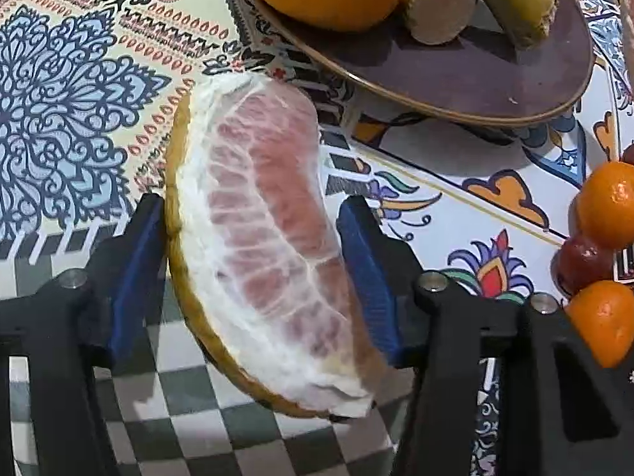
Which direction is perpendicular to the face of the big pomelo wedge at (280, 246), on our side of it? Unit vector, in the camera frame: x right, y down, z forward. (0.48, -0.34, -0.81)
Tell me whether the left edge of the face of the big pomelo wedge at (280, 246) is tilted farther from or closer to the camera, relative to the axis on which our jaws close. closer
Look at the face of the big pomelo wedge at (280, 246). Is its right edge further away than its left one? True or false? true
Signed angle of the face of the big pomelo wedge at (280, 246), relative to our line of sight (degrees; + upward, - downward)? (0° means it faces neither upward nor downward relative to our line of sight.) 20
